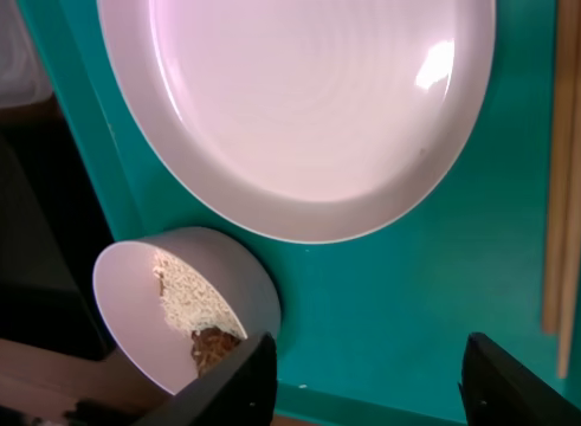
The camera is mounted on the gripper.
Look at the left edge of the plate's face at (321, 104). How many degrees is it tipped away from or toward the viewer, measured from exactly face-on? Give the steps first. Normal (right, down, forward): (-0.49, 0.39, -0.78)
Result: Away from the viewer by 26 degrees
